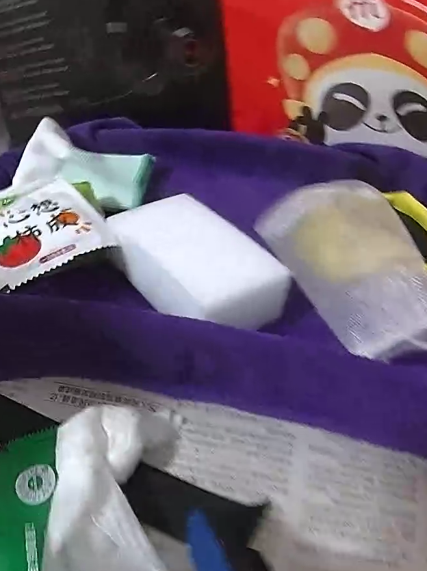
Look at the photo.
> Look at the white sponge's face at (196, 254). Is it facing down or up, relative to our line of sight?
Up
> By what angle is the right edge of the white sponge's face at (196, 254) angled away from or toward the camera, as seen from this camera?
0 deg
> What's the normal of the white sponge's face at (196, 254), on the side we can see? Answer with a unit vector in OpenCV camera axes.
x=0.04, y=-0.74, z=-0.67
